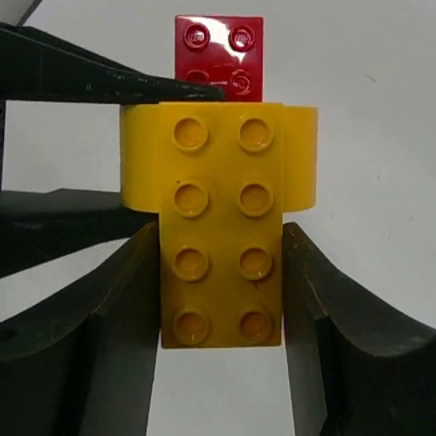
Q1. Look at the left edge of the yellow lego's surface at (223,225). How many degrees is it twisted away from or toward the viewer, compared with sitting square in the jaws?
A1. toward by 4°

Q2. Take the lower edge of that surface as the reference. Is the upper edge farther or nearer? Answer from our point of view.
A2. nearer

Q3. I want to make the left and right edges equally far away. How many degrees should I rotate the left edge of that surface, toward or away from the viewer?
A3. turn it away from the viewer by 2°

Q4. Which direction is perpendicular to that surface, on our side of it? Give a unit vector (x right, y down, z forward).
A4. [0.02, 0.18, -0.98]

